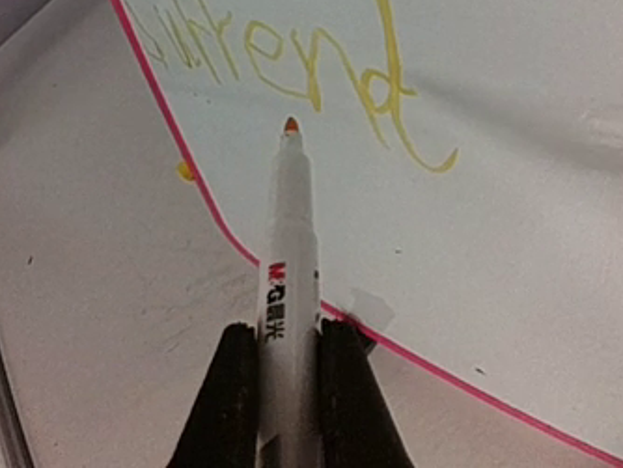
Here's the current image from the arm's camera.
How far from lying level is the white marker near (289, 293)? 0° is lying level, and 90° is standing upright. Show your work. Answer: Ends: upper (296, 118); lower (280, 467)
Axis, lower to upper (right, down, forward): [0.01, -0.70, 0.71]
Up: [-0.41, -0.41, -0.82]
Result: 17 degrees
